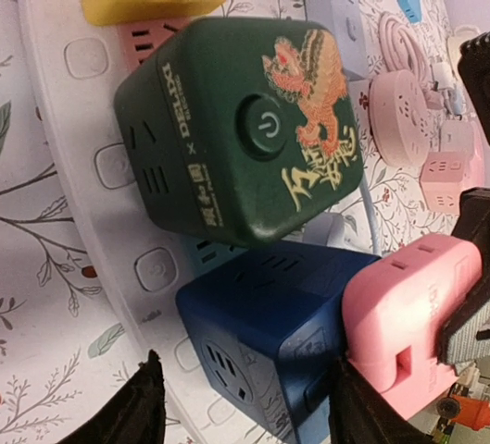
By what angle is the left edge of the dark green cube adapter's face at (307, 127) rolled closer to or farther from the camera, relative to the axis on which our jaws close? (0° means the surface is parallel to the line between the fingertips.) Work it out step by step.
Normal (right, down, forward): [0.60, 0.08, -0.79]
Line between the fingertips: [1.00, 0.00, -0.01]
Result: 38° closer
